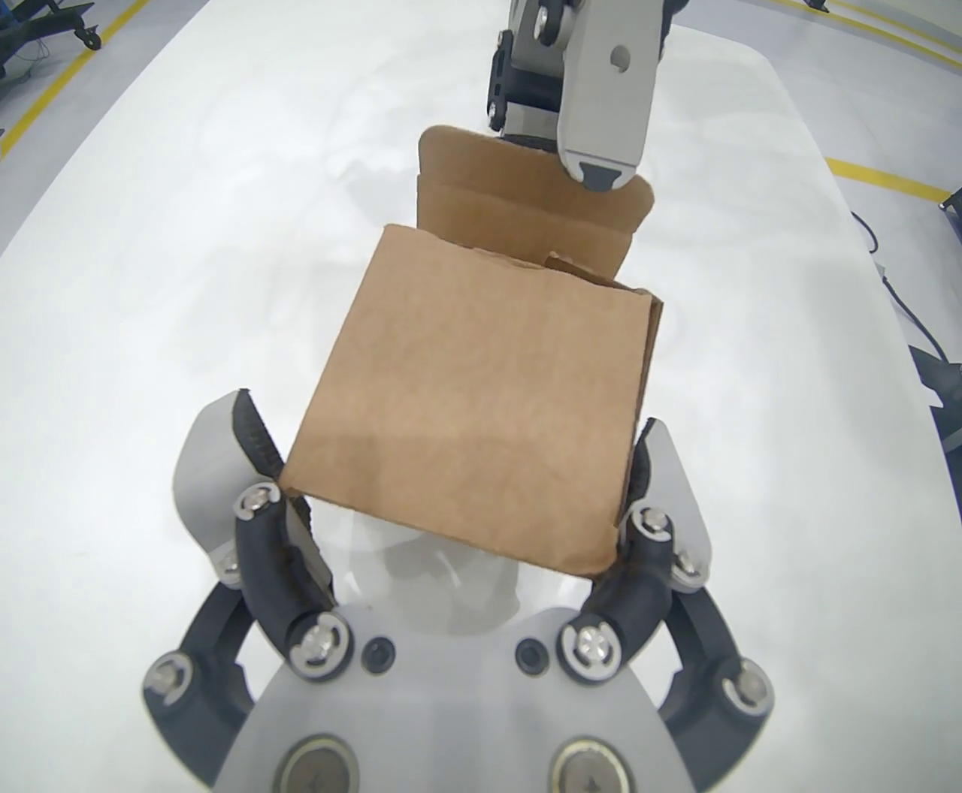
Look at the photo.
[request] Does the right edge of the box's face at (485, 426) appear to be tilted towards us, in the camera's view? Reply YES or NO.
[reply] NO
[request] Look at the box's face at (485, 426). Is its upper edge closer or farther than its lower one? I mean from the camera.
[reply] Farther.
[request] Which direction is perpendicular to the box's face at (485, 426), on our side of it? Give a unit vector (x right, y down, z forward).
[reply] [0.14, -0.30, -0.94]
